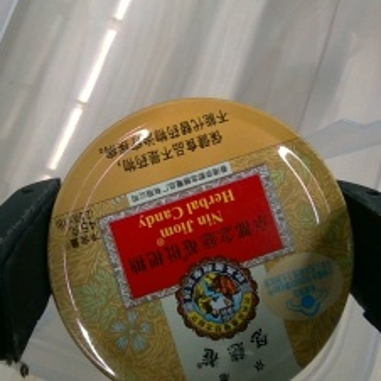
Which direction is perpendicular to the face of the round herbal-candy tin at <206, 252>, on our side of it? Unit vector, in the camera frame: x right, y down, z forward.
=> x=0.11, y=-0.03, z=-0.99
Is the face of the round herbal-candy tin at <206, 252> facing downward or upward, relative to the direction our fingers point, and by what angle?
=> Up by 21 deg
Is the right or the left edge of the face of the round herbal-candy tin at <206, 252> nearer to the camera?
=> Left
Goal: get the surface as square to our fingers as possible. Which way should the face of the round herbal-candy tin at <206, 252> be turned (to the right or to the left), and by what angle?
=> Turn it left by 2 deg
